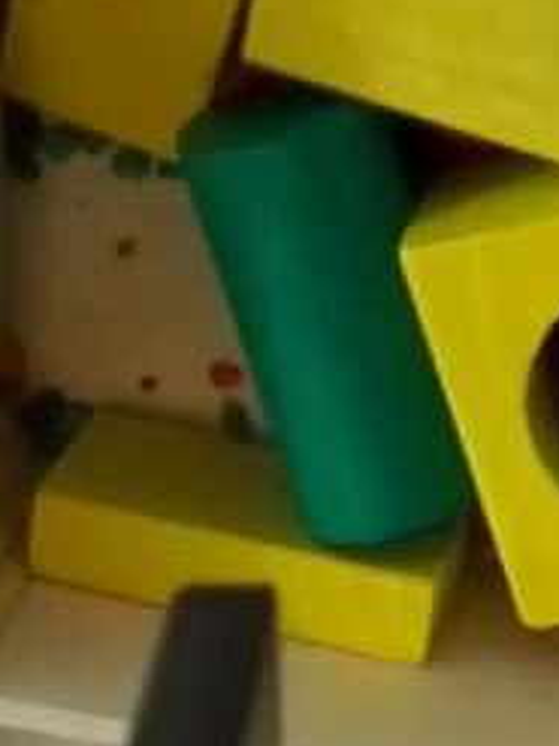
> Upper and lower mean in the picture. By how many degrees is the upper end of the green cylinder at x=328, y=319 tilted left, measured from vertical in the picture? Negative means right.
15
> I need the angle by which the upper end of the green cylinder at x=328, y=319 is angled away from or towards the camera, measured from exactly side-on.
20 degrees towards the camera
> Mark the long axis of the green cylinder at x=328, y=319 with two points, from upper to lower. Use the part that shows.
x=268, y=91 and x=387, y=543
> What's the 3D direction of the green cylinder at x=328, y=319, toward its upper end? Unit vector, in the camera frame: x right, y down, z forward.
(-0.25, -0.90, -0.35)
